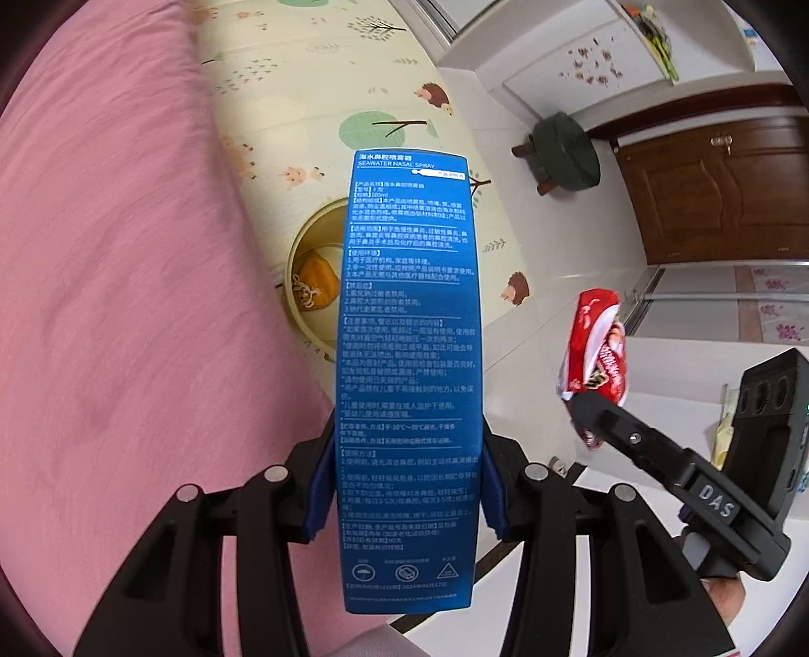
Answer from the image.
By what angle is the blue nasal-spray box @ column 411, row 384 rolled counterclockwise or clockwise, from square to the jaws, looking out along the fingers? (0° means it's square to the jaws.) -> 0°.
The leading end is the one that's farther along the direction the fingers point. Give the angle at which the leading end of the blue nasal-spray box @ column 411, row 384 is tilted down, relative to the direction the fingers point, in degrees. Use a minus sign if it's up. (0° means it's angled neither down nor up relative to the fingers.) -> -65
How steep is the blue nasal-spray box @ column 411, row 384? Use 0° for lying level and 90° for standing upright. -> 8°.
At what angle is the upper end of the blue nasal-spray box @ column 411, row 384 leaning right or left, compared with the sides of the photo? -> 0°.
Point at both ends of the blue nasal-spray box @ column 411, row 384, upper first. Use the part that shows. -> column 410, row 149 and column 409, row 616
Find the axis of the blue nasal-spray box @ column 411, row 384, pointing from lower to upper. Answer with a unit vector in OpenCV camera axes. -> (0.01, -0.98, 0.21)
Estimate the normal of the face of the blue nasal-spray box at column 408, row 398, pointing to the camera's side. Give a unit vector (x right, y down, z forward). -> (0.12, -0.20, -0.97)
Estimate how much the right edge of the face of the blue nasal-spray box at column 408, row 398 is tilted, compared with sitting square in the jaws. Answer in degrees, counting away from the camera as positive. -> 6
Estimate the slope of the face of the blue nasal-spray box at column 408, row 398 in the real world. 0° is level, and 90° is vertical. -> 25°.
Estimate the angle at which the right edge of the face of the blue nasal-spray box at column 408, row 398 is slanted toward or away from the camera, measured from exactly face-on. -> 7° away.
